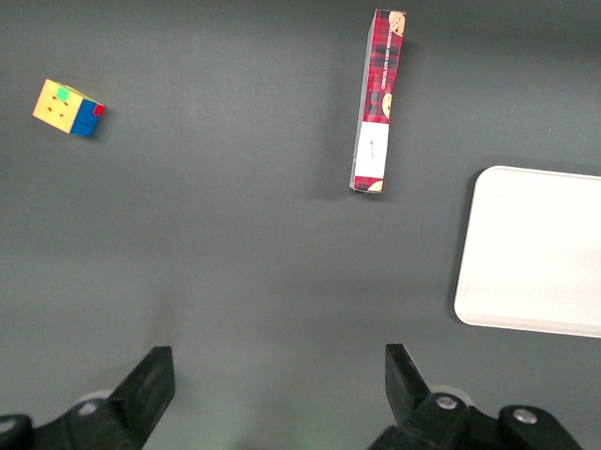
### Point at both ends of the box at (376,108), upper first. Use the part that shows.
(389,10) and (364,192)

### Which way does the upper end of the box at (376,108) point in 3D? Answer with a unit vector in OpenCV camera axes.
x=0.11, y=-0.98, z=-0.13

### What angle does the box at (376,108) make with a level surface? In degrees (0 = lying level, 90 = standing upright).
1°.

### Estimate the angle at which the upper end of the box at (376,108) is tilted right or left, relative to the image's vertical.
8° right.

